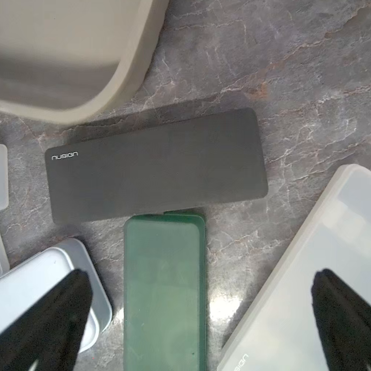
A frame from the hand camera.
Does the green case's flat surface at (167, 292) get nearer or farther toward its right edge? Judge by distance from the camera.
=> nearer
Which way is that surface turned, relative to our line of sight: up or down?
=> down
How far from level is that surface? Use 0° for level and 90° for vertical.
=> 1°
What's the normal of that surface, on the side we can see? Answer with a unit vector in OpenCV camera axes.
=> x=-0.23, y=0.10, z=-0.97
